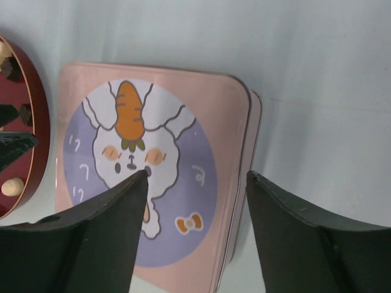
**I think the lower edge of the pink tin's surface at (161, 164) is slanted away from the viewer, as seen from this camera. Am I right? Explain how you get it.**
Normal (right, down, forward): x=-0.42, y=0.08, z=-0.90
Result: Yes

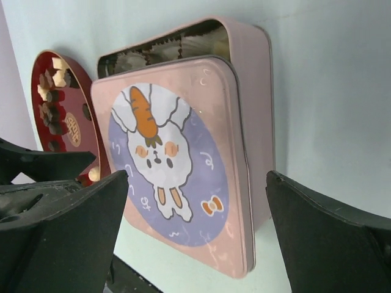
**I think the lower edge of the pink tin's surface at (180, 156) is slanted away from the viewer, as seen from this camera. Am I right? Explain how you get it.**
Normal (right, down, forward): x=-0.66, y=0.25, z=-0.71
Result: Yes

